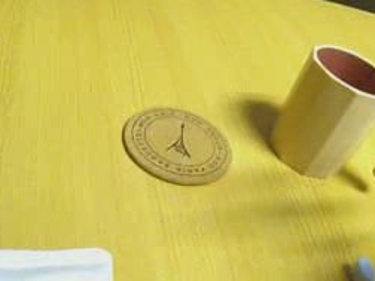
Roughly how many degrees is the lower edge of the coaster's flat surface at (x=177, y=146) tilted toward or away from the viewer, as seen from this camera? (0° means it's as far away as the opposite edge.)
45° toward

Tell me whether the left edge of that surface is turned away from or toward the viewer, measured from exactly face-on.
toward

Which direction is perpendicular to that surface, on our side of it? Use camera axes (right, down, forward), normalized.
[0.30, -0.69, -0.66]

